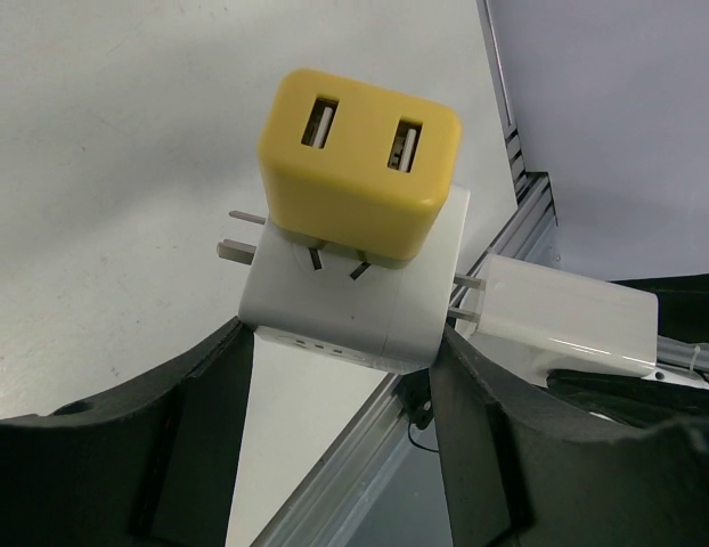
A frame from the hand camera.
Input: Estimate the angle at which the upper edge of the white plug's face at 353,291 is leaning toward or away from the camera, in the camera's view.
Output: Away by 8°.
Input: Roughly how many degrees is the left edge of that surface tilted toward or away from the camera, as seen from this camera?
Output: Toward by 3°.
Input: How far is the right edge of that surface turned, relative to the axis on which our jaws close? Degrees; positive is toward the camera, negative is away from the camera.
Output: -5
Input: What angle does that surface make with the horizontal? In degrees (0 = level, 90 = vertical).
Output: 45°.
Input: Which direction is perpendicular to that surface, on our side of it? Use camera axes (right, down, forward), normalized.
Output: [0.06, -0.17, -0.98]
